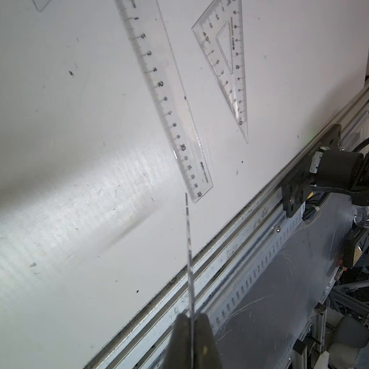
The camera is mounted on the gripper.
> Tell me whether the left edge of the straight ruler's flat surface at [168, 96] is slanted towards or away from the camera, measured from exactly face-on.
towards the camera
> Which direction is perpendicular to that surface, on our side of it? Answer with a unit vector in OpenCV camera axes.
x=0.62, y=0.22, z=-0.75
